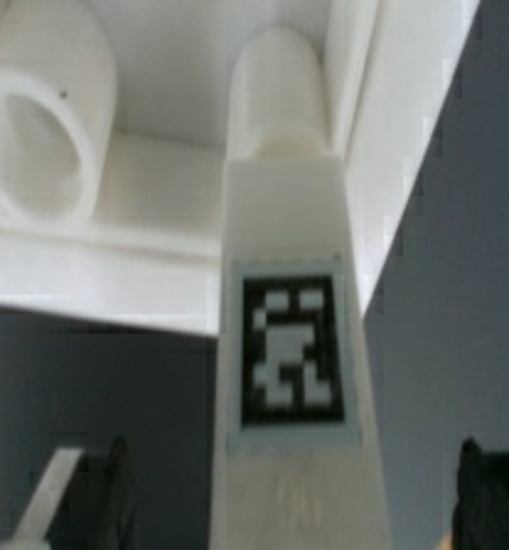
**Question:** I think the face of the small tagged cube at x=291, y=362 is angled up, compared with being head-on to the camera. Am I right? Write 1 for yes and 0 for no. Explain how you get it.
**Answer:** Normal (right, down, forward): (-0.02, -0.60, -0.80)
Result: 1

